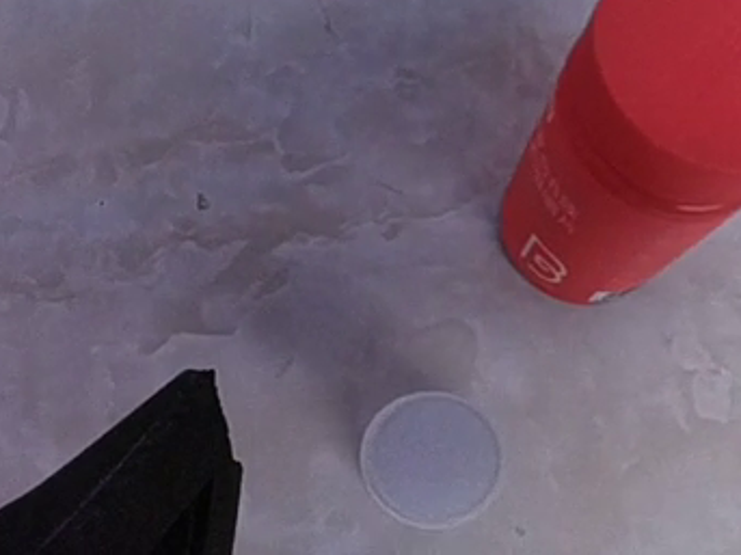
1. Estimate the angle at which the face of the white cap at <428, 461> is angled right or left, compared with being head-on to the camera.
left by 1°
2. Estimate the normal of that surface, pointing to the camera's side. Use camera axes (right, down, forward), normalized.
x=-0.09, y=-0.19, z=-0.98
